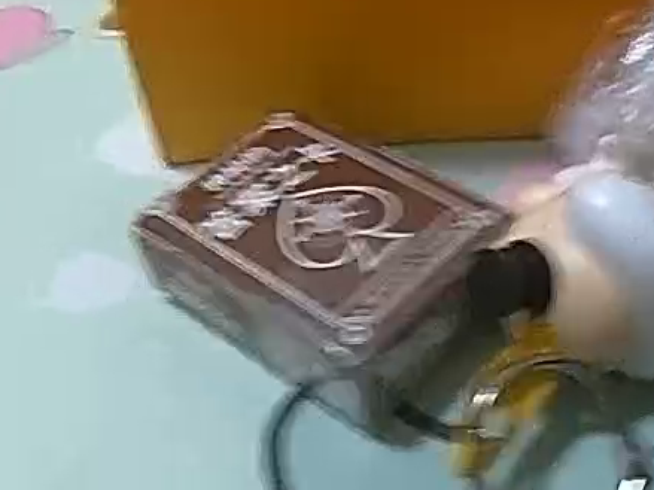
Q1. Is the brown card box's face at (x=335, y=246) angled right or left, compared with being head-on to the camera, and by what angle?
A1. 11° left

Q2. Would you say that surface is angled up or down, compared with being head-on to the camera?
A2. Up

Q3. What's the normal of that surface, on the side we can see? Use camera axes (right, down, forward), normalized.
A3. x=-0.14, y=-0.69, z=-0.71

